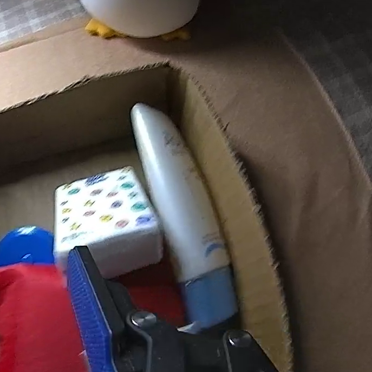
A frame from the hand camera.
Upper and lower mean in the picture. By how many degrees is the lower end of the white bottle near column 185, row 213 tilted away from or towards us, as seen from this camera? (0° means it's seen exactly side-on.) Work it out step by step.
Ends: lower column 218, row 327; upper column 140, row 102
Axis, upper to lower (right, down, forward): (0.37, 0.89, -0.27)
Result: towards by 13 degrees
